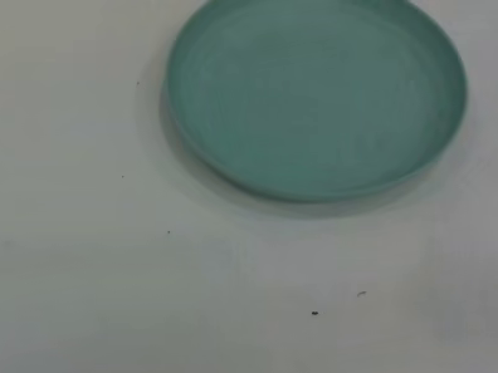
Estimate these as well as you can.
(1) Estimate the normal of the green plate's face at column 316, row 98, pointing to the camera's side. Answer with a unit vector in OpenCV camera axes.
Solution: x=0.10, y=-0.59, z=-0.80
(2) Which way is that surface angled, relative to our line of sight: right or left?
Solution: Right.
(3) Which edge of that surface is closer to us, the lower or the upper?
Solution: The lower edge.
